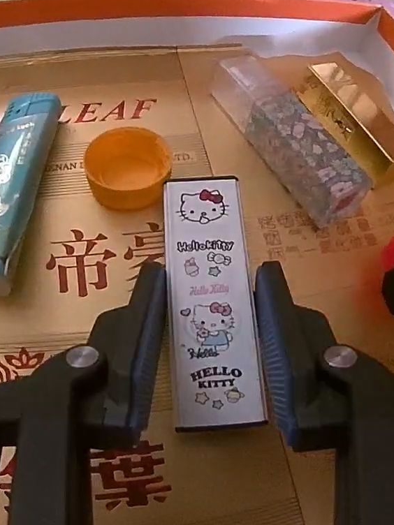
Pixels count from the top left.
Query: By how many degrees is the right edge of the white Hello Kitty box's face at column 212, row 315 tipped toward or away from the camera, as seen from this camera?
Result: 5 deg away
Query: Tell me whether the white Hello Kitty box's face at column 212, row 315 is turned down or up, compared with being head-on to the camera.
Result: Up
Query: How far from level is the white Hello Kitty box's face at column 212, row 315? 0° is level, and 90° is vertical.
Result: 6 deg
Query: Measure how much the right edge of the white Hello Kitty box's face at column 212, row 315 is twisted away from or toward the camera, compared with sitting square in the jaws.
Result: 4 deg away
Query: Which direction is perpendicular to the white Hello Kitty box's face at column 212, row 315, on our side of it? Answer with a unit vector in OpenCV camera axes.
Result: [0.05, -0.37, -0.93]
